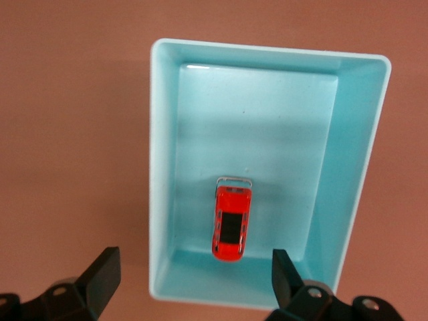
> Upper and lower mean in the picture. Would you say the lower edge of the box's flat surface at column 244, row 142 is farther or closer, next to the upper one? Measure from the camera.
farther
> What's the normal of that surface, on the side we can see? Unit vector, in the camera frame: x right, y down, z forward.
x=-0.05, y=0.25, z=-0.97
